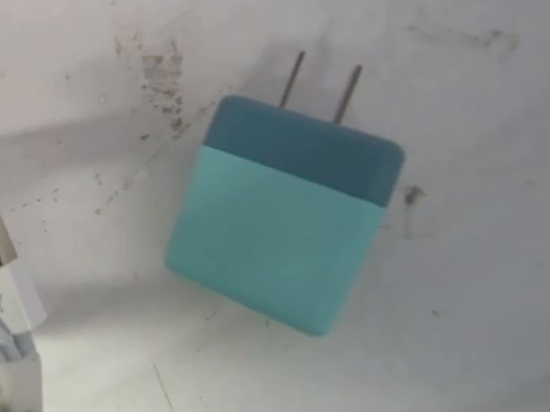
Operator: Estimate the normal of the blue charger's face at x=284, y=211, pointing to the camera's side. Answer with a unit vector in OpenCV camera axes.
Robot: x=0.08, y=-0.08, z=-0.99
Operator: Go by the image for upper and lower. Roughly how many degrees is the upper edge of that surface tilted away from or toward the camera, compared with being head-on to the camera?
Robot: 4° away from the camera
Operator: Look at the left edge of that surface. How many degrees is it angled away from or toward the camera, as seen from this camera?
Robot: 5° toward the camera
